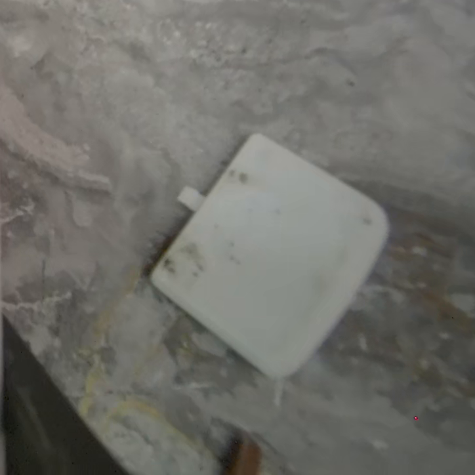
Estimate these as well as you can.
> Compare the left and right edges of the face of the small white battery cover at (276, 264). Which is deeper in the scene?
Right.
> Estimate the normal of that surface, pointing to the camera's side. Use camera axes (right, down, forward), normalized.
[0.46, 0.01, -0.89]
